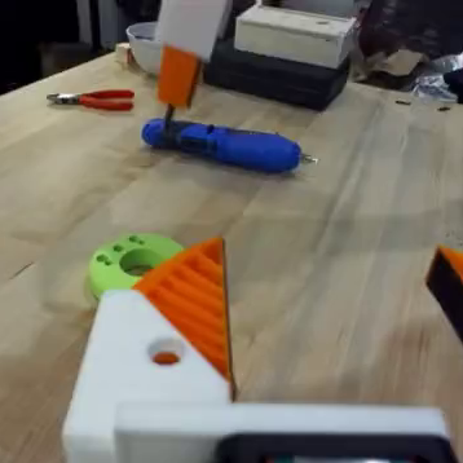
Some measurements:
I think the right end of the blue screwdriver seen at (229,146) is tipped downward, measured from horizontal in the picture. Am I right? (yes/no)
yes
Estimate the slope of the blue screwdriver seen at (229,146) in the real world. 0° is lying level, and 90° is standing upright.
2°
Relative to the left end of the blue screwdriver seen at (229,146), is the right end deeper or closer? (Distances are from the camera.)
closer
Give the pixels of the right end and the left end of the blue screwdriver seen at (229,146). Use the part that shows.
(315,162) and (142,129)
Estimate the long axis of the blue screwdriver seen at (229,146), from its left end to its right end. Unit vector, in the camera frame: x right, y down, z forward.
[0.95, 0.22, -0.21]
